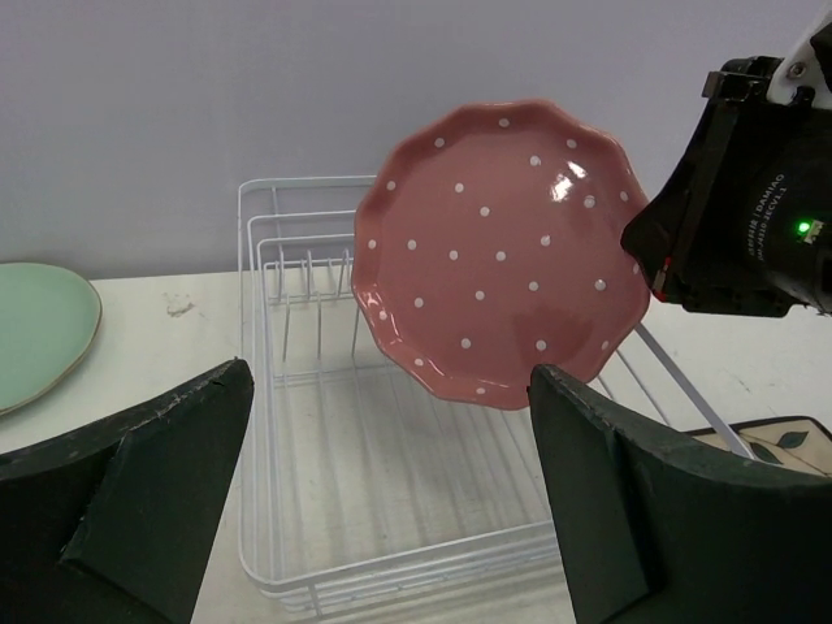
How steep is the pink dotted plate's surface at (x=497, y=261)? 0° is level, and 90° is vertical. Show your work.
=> Normal (right, down, forward): (-0.34, -0.04, -0.94)
Up: (0.12, -0.72, -0.68)
Result: 51°
